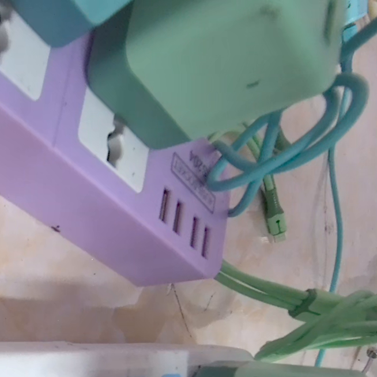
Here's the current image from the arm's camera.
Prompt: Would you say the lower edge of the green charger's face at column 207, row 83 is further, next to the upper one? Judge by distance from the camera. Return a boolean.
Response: True

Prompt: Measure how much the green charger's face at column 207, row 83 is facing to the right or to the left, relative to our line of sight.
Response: 5° left.

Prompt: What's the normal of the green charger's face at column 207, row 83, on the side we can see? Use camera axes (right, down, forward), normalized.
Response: (-0.10, 0.86, -0.49)

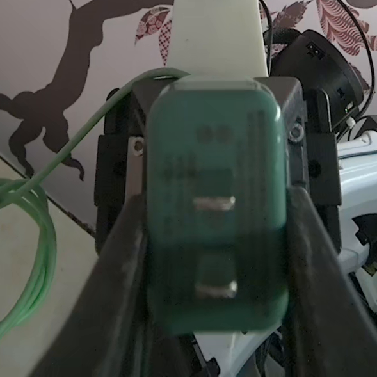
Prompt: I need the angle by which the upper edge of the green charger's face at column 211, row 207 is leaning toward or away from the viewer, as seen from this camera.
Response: 14° toward.

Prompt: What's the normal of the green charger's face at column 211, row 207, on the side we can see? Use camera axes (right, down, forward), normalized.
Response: (-0.01, 0.21, -0.98)

